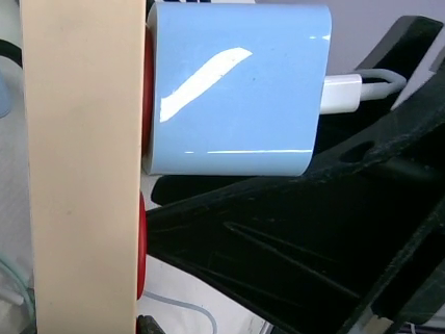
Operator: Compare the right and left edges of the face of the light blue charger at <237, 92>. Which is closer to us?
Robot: left
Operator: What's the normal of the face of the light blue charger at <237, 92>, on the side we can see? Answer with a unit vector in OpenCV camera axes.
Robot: [0.29, 0.14, -0.95]
